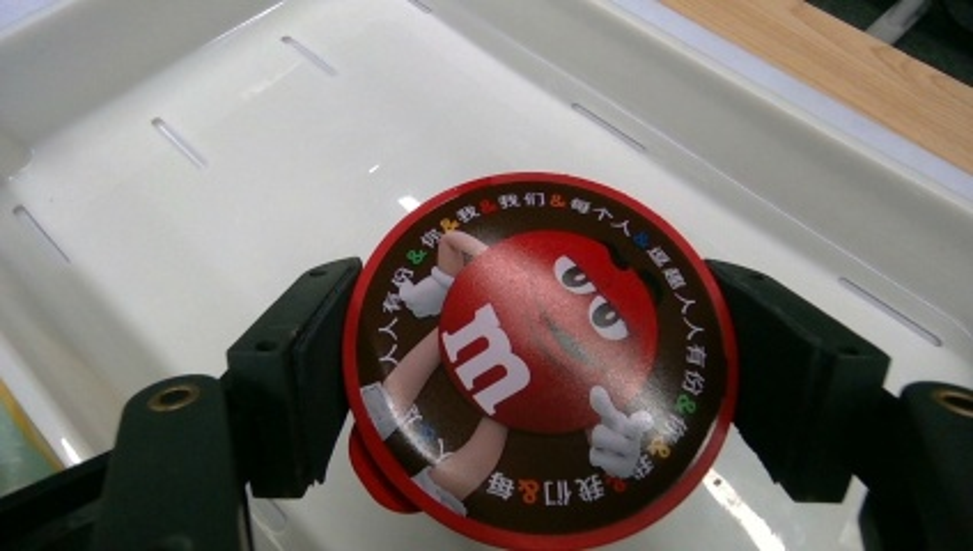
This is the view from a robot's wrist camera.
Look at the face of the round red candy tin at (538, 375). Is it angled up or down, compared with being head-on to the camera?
up
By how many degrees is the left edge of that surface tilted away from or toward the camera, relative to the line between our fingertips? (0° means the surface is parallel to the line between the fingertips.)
0 deg
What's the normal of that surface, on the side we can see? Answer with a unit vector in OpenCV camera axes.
[0.01, -0.38, -0.92]
